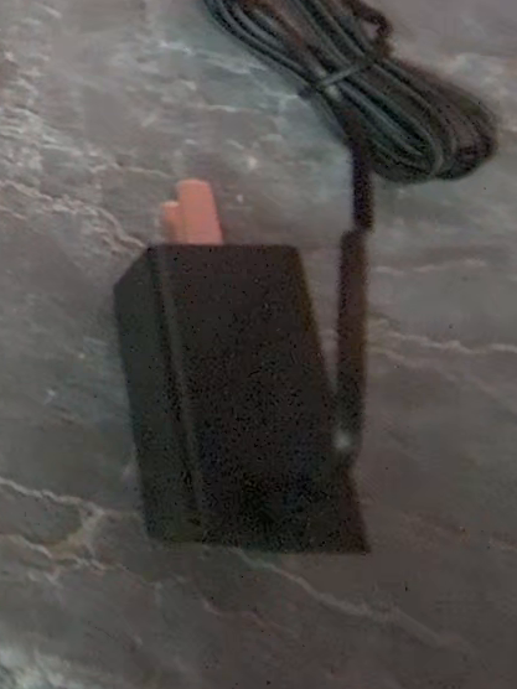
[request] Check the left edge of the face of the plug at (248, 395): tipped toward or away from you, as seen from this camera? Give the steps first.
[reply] Normal (right, down, forward): (0.34, -0.20, -0.92)
Result: Toward
